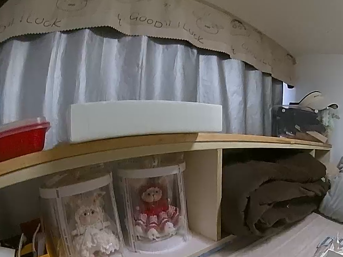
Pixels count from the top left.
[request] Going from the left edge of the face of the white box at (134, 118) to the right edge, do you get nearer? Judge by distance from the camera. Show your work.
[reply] Normal (right, down, forward): (0.48, 0.06, -0.87)
Result: No
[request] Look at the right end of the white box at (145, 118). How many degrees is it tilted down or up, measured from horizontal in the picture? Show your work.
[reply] Ends: right (222, 119); left (68, 126)
Result: 3 degrees up
